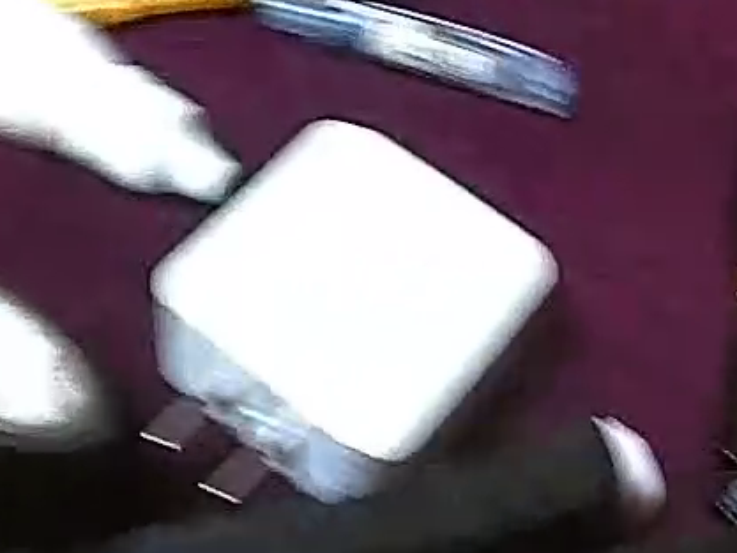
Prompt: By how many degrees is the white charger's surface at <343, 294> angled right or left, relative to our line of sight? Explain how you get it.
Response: Normal (right, down, forward): x=0.12, y=-0.60, z=-0.79
Result: 7 degrees right

